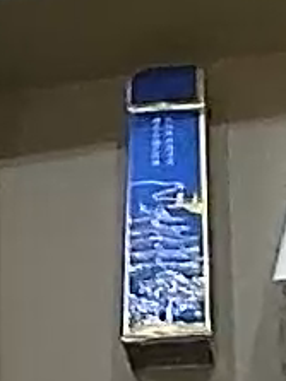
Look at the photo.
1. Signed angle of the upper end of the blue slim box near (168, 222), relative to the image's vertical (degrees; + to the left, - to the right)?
1
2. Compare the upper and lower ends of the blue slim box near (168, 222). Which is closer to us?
the lower end
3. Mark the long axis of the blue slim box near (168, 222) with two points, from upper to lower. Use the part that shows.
(165, 65) and (171, 378)
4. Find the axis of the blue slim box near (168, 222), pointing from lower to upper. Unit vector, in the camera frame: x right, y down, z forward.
[0.00, -0.82, 0.57]
